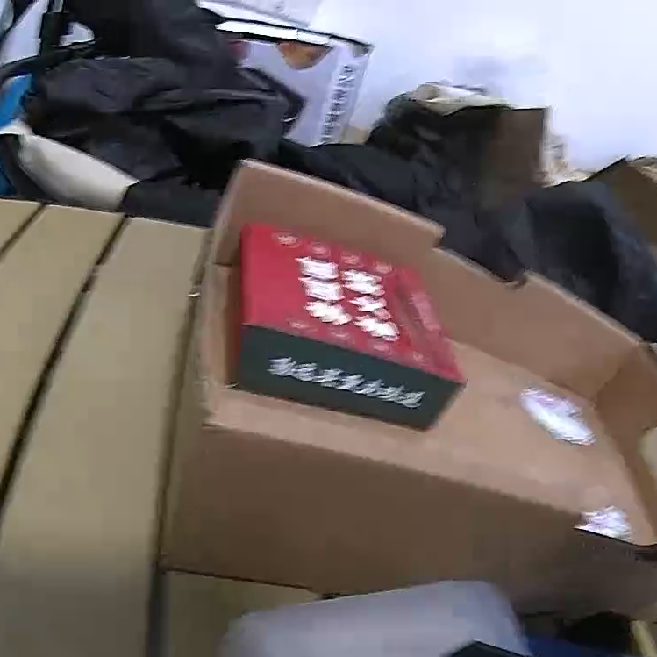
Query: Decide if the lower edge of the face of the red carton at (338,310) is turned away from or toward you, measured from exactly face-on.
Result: toward
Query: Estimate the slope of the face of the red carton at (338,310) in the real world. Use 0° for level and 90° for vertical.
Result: 1°
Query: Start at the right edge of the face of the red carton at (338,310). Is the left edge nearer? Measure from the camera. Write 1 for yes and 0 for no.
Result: 1
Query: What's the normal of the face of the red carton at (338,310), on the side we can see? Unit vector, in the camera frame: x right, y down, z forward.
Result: (0.40, -0.77, -0.49)
